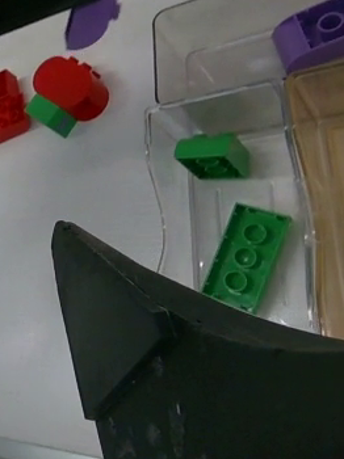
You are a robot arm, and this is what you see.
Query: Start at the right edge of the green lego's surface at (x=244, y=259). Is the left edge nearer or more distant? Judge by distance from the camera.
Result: More distant
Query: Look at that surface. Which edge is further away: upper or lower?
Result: Upper
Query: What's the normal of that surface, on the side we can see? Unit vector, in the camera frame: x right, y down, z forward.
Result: (-0.31, -0.25, -0.92)
